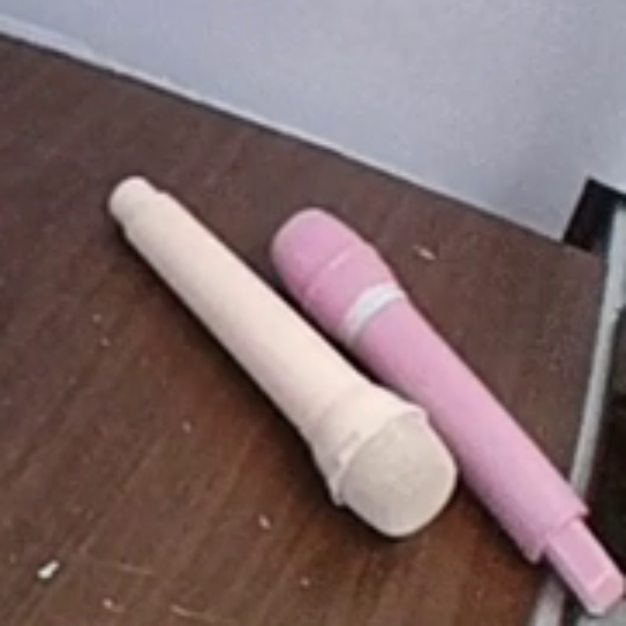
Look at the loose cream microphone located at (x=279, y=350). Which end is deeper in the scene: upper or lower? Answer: The upper end
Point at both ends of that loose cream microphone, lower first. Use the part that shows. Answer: (x=433, y=521) and (x=119, y=185)
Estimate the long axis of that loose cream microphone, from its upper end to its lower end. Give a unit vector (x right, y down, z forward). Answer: [0.59, 0.56, -0.58]
